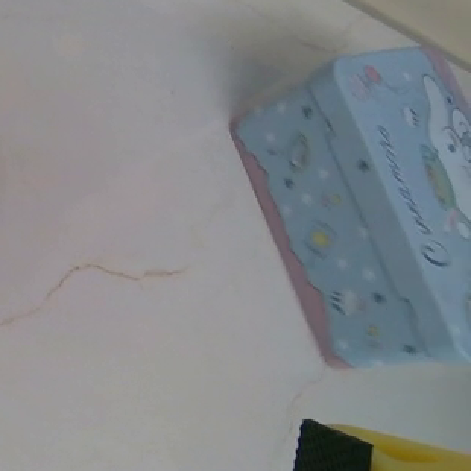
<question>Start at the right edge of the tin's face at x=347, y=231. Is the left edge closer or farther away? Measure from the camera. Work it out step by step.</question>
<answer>Normal (right, down, forward): [-0.65, 0.22, -0.73]
Result: Farther away</answer>
